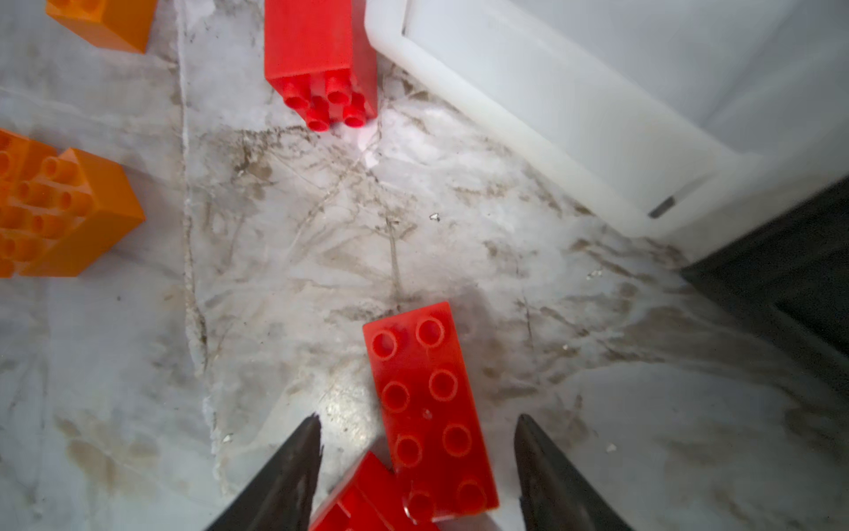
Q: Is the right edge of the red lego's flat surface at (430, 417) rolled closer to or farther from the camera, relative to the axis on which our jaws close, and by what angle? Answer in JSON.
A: {"direction": "closer", "degrees": 8}
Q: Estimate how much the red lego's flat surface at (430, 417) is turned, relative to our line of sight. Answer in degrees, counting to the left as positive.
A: 5
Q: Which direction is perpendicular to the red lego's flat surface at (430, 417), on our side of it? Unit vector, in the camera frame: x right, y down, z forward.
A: (-0.10, -0.08, -0.99)
